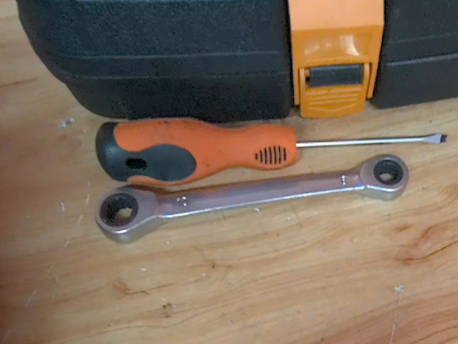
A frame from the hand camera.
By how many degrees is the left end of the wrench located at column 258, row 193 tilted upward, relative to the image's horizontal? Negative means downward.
-8
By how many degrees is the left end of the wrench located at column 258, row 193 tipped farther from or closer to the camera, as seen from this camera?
0°
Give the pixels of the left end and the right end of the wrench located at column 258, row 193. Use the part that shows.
column 95, row 216 and column 408, row 172
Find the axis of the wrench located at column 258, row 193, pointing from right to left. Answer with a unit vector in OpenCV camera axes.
x=-0.99, y=0.16, z=0.05
